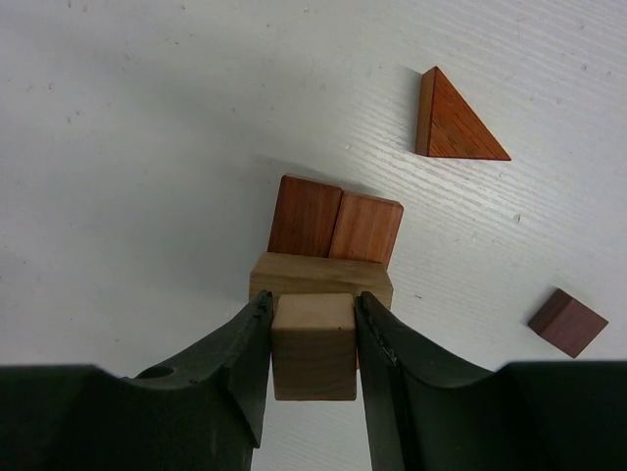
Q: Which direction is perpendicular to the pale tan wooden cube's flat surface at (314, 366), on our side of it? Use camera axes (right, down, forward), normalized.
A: [-0.08, 0.28, -0.96]
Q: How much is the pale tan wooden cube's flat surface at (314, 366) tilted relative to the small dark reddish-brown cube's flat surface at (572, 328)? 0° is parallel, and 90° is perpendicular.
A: 2 degrees.
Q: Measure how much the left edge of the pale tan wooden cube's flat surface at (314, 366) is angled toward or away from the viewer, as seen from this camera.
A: 6 degrees away.
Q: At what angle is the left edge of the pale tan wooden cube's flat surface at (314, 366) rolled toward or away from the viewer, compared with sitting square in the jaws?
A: 4 degrees away.
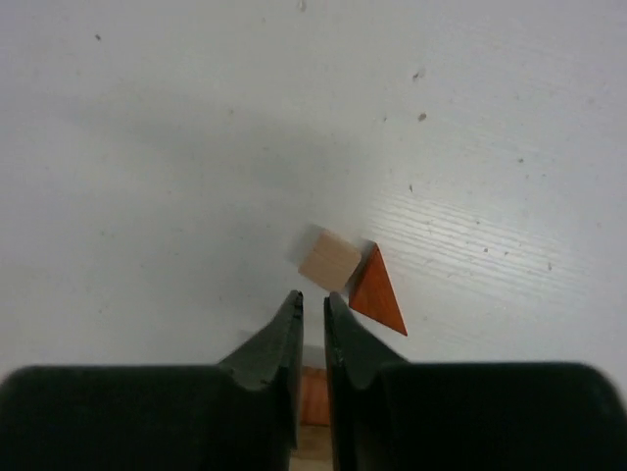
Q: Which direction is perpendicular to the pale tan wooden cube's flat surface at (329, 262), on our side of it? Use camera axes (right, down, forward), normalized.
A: [-0.09, 0.08, -0.99]
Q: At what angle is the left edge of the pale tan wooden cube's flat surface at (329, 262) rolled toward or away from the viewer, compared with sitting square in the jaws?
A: 4 degrees away.
